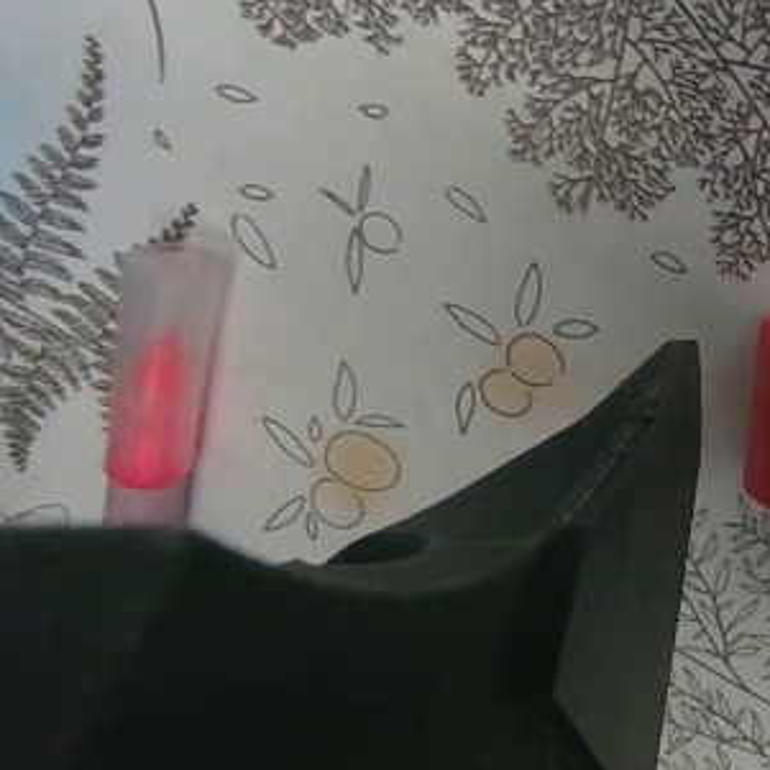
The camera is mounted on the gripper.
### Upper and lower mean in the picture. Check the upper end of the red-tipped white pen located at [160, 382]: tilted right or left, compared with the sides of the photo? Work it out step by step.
Ends: upper [180, 243]; lower [139, 527]
Result: right

